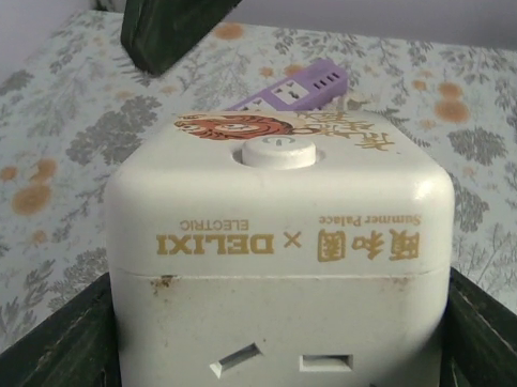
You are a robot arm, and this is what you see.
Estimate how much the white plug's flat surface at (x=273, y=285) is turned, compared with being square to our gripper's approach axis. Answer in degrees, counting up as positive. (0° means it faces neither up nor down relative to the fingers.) 12
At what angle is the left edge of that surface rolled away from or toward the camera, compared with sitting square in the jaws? 1 deg toward
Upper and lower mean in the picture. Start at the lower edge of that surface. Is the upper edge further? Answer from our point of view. no
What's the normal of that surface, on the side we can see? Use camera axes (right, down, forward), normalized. x=-0.02, y=0.36, z=-0.93
